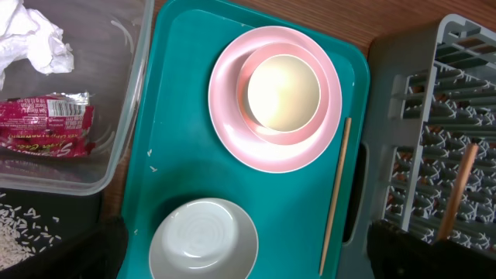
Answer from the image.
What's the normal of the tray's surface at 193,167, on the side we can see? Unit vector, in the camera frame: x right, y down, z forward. [0.31, 0.05, -0.95]
